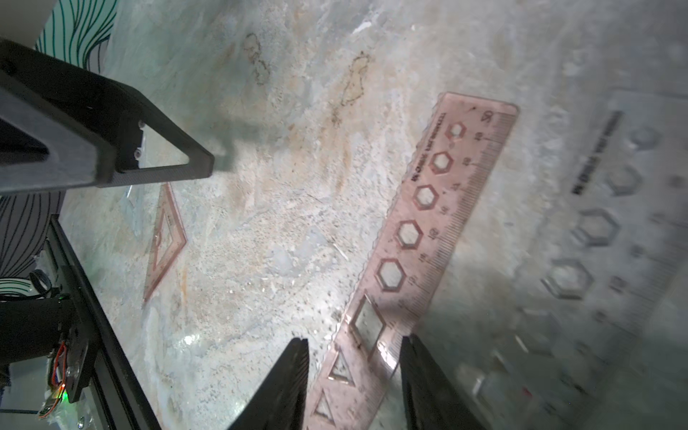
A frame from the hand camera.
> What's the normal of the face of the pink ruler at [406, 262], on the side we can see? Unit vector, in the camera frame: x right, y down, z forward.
[-0.51, -0.11, -0.85]
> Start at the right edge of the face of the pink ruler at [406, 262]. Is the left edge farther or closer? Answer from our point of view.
Farther
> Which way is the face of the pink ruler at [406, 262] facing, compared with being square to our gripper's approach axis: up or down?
Up
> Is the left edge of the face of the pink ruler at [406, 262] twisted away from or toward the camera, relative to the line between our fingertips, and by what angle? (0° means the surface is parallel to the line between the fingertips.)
29 degrees away
